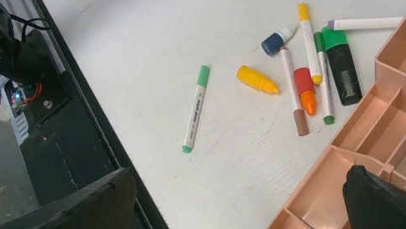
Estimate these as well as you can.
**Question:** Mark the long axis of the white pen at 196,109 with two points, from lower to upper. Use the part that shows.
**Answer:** 187,153 and 206,65

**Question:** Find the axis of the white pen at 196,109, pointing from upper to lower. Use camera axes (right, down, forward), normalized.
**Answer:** (-0.20, 0.93, -0.31)

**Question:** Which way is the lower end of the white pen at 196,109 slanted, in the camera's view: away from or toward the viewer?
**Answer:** Toward

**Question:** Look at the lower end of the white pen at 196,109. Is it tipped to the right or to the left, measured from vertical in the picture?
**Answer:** Left

